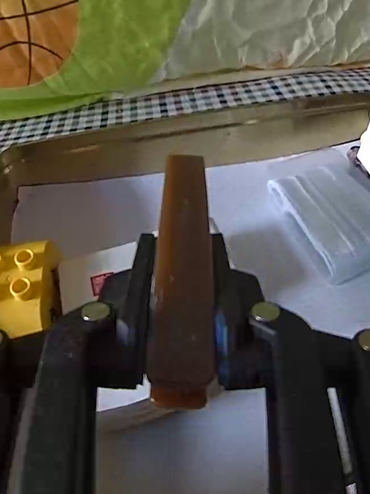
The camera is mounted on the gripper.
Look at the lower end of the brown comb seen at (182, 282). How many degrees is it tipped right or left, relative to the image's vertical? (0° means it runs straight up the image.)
Left by 2°
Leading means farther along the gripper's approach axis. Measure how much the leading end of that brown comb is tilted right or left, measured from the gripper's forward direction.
Right by 3°
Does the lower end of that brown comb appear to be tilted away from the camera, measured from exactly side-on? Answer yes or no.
No
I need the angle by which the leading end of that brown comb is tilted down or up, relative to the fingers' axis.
Up by 16°
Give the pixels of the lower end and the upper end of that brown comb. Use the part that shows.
(177, 408) and (187, 155)
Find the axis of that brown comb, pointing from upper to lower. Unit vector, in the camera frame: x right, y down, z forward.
x=-0.03, y=0.72, z=-0.70
